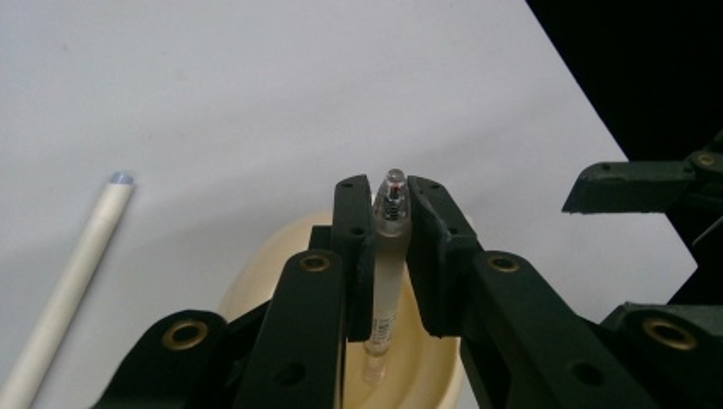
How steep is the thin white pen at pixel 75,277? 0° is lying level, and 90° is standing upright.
3 deg
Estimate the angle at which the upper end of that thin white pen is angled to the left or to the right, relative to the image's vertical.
26 deg right
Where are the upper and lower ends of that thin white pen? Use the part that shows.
125,174 and 10,408
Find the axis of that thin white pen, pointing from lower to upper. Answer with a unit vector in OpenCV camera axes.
(0.20, -0.91, 0.35)
